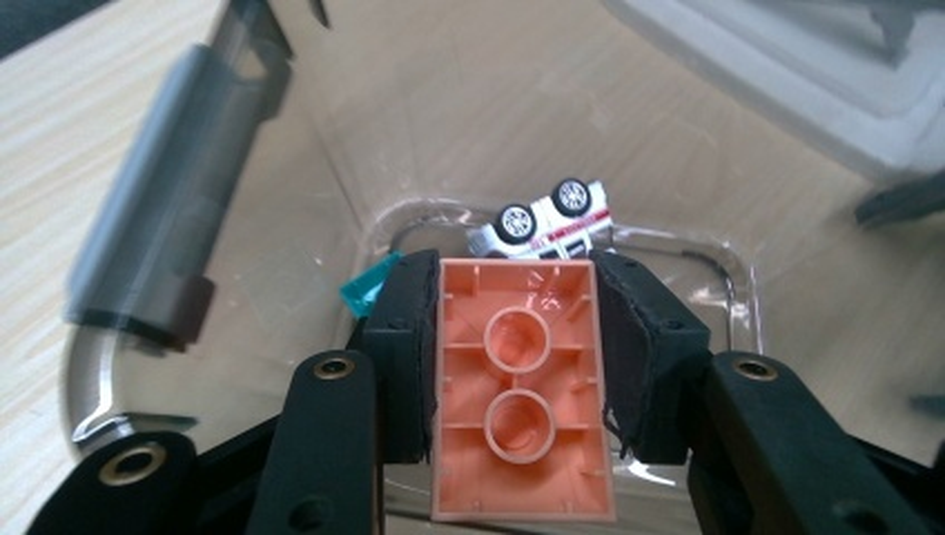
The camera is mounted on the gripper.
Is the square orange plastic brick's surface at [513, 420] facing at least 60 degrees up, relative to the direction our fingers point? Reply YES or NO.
NO
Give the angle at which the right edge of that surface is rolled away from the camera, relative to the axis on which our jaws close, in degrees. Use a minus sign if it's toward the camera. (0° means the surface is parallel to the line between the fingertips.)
5
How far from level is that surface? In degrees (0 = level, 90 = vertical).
5 degrees.
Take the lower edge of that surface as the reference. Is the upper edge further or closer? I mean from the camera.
Further.
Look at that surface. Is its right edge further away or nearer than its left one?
Further away.
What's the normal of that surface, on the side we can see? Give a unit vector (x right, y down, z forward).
(0.09, -0.43, -0.90)
